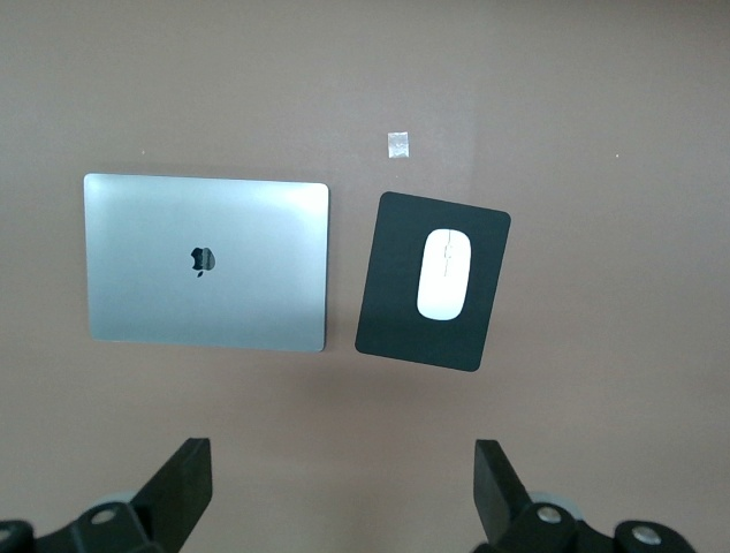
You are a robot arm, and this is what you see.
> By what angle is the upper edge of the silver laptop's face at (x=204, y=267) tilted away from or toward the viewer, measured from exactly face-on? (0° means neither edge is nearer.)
7 degrees toward the viewer
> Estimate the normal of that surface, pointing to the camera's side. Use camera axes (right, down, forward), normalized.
[-0.04, 0.14, -0.99]
